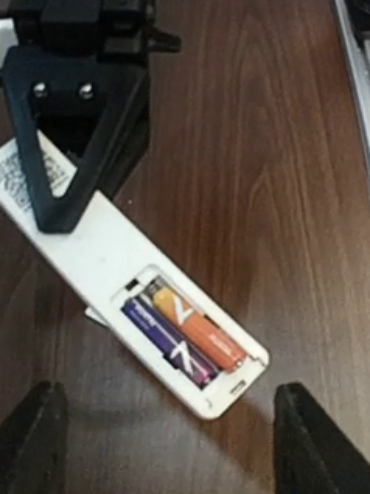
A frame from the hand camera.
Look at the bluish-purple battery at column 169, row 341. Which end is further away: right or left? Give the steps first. Ends: left column 128, row 300; right column 211, row 381
Axis, right to left (right, down, forward): [-0.71, -0.66, 0.25]
Result: Left.
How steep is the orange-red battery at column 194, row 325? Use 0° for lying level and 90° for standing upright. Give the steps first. Ends: right column 239, row 365; left column 150, row 285
Axis, left to right (right, down, forward): [0.72, 0.64, -0.26]
Up: [-0.17, -0.46, -0.87]
Result: 11°.
